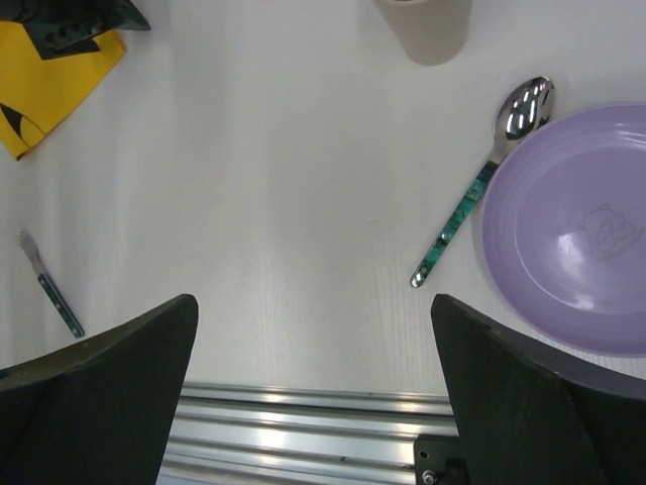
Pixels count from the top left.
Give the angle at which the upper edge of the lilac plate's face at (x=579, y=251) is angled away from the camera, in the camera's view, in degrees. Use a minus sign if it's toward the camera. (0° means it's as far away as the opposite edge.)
0

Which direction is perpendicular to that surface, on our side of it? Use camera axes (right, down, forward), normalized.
[-0.35, -0.01, -0.94]

